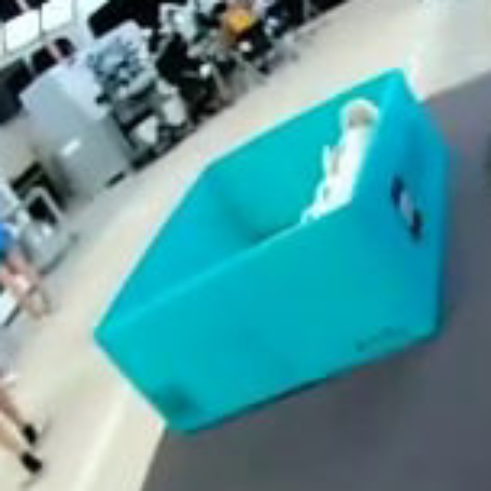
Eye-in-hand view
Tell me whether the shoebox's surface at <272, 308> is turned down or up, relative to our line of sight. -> Down.
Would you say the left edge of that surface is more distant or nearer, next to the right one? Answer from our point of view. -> More distant.
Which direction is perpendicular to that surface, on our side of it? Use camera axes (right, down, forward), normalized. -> x=-0.23, y=0.53, z=-0.81
